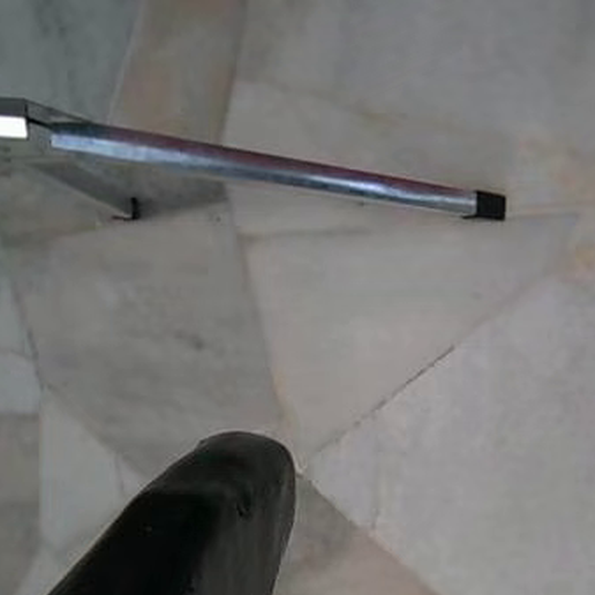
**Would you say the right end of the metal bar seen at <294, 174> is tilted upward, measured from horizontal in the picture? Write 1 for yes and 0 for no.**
0

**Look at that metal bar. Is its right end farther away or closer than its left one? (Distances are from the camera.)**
Farther away

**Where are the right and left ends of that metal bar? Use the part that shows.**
<505, 208> and <48, 134>

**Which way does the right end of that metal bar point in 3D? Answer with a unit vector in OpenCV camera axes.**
[0.88, 0.02, 0.47]

